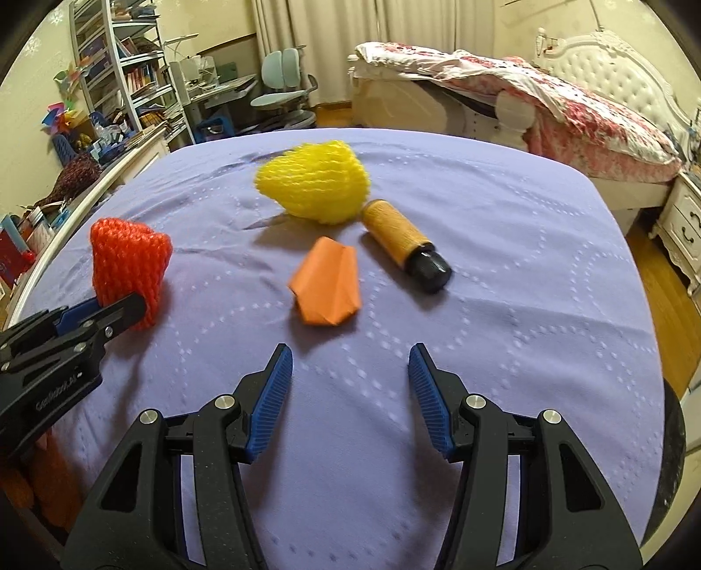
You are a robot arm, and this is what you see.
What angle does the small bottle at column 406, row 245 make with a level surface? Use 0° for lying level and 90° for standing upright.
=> 4 deg
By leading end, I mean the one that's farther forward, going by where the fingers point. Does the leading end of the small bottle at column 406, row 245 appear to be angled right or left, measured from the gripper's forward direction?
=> left
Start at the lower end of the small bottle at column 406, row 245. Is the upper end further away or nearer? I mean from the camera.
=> further away
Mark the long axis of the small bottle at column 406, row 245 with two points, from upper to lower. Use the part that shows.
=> column 367, row 203 and column 443, row 287
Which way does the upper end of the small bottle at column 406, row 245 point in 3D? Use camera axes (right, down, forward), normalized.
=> (-0.45, -0.71, 0.54)
